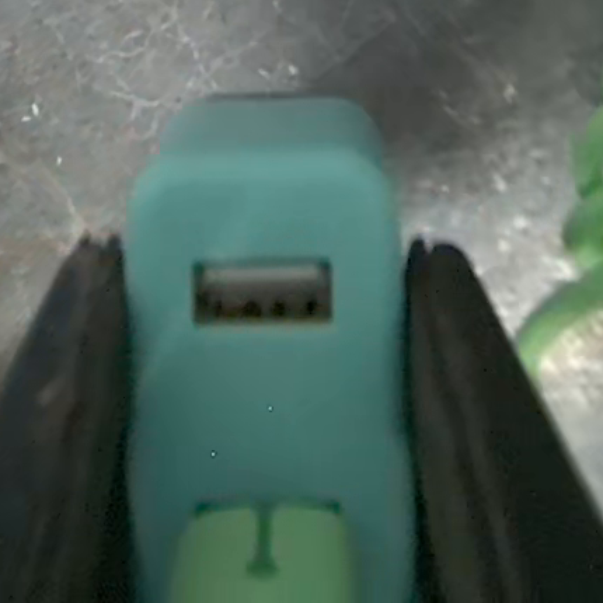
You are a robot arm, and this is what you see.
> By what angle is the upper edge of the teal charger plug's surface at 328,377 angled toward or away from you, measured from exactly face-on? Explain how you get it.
Normal (right, down, forward): x=-0.05, y=0.43, z=-0.90
Result: Toward by 29 degrees.
